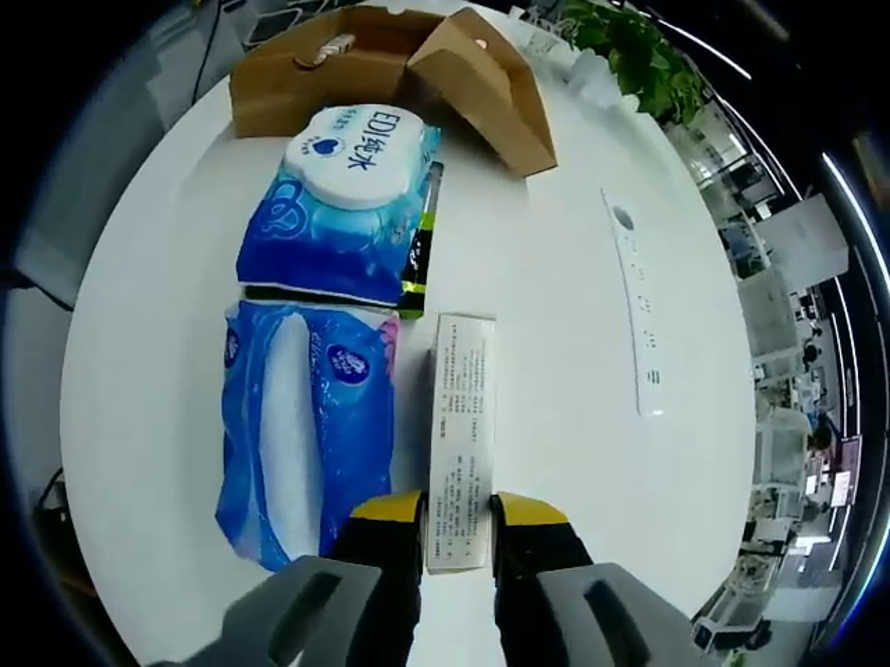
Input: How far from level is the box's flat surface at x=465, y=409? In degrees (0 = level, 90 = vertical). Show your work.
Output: Normal (right, down, forward): [0.24, -0.26, -0.93]
Up: [0.31, -0.26, -0.91]
Result: 4°
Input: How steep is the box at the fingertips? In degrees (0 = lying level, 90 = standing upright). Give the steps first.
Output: Ends: upper x=468, y=315; lower x=456, y=574
Axis, lower to upper (right, down, forward): [0.06, -0.94, 0.32]
Up: [0.31, -0.26, -0.91]
Result: 1°
